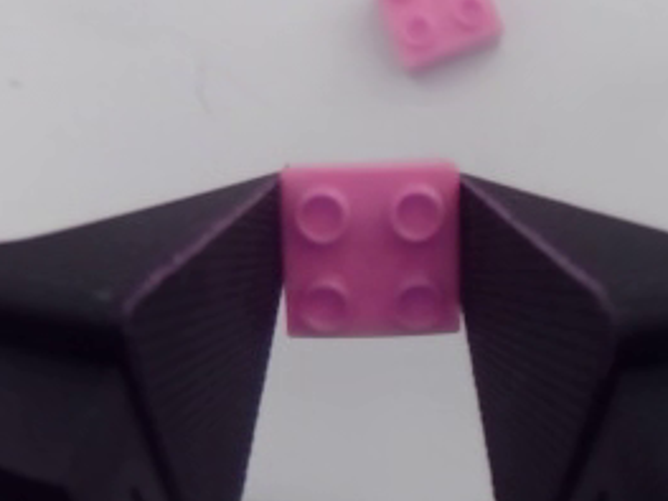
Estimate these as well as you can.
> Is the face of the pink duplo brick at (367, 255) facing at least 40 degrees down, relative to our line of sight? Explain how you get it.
Normal (right, down, forward): x=-0.10, y=0.25, z=-0.96
Result: nope
